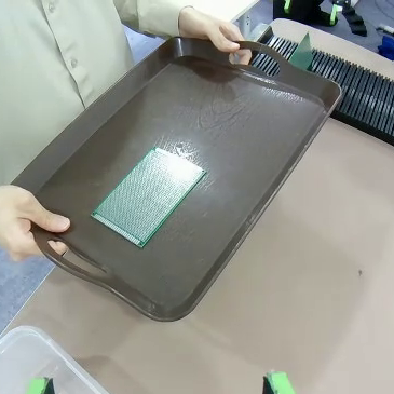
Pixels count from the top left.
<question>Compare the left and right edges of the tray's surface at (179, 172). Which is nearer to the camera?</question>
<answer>Right.</answer>
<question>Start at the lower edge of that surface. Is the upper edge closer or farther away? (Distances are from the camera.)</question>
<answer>Farther away.</answer>
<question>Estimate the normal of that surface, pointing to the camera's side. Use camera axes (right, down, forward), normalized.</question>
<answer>x=-0.13, y=-0.53, z=-0.84</answer>
